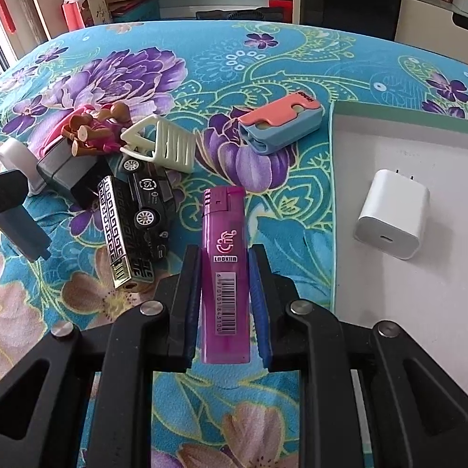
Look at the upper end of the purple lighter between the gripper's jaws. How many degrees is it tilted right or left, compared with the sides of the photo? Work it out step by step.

Ends: upper 223,186; lower 228,363
Result: Left by 2 degrees.

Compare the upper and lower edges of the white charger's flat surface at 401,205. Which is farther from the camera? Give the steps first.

Normal (right, down, forward): [-0.08, -0.49, -0.87]
Result: The upper edge.

